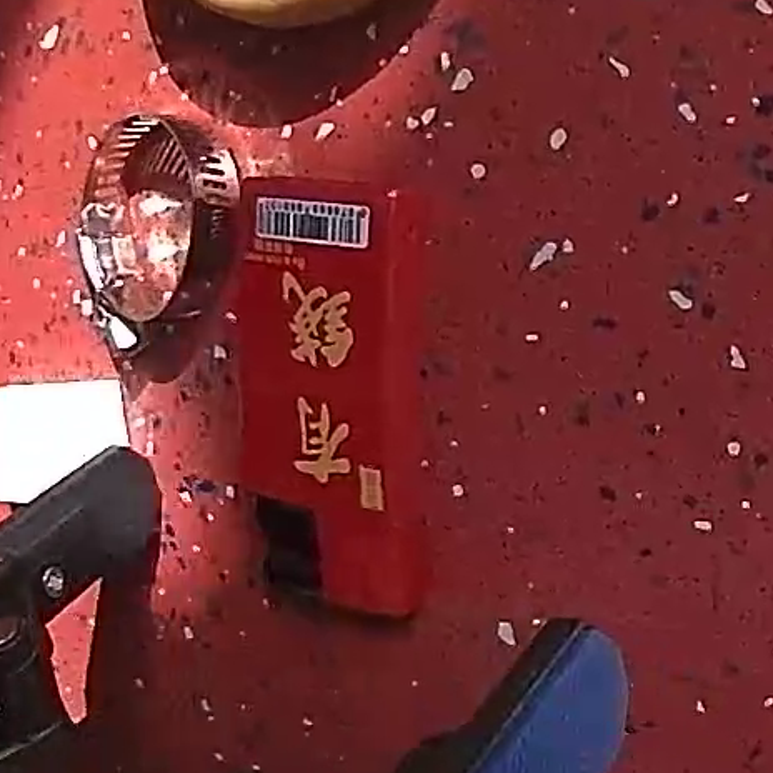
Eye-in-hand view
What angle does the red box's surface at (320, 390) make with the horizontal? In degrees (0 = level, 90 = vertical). 1°.
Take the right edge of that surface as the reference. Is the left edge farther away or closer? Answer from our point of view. Farther away.
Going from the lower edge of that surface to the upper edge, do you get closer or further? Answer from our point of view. Closer.
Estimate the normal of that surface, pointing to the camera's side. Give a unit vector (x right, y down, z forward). (-0.55, 0.21, -0.81)
